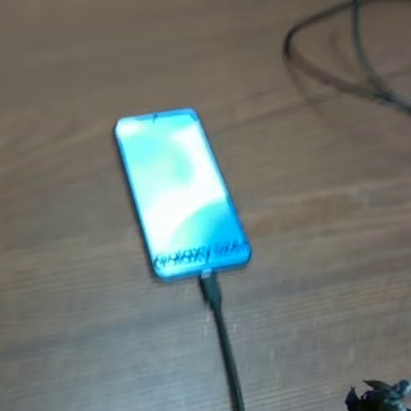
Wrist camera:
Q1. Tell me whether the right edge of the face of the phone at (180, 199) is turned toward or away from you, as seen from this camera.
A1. Away.

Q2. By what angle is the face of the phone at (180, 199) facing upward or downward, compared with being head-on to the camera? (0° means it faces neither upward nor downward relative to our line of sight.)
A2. 36° up.

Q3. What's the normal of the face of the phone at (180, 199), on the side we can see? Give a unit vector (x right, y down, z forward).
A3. (0.16, -0.57, -0.80)

